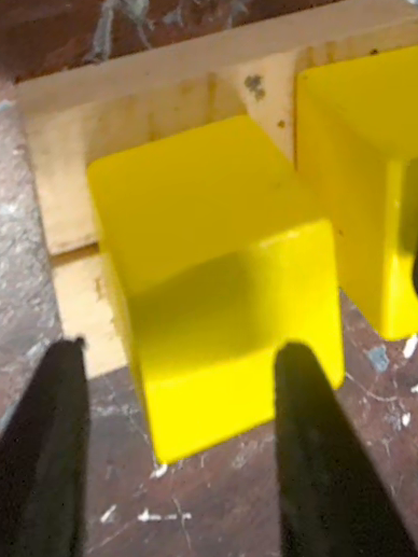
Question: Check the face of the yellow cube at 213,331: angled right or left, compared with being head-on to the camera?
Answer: Right

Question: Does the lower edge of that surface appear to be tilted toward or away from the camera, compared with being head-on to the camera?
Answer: Away from the camera

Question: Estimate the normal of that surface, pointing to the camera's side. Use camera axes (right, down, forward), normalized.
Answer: [0.32, 0.57, -0.76]

